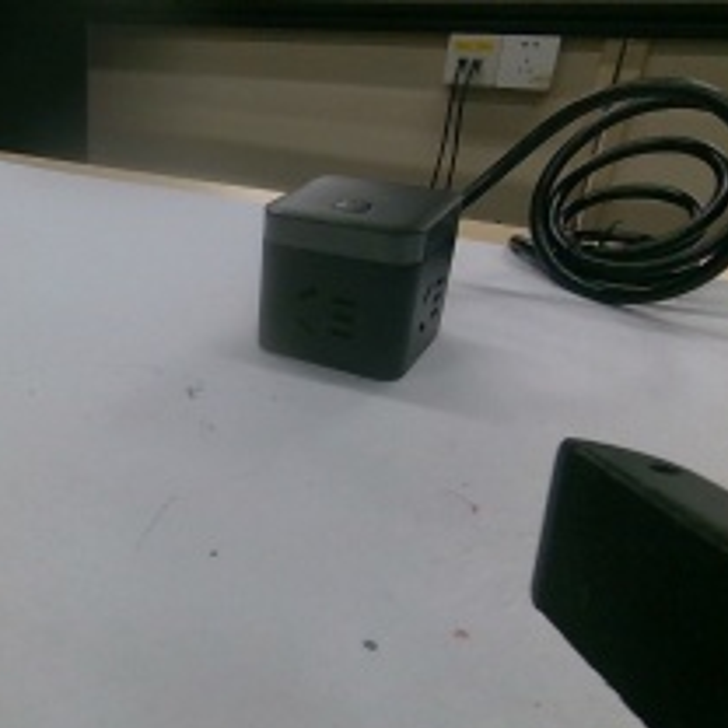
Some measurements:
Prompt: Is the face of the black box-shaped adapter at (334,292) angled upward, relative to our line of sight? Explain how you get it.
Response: Normal (right, down, forward): [-0.33, 0.39, -0.86]
Result: no

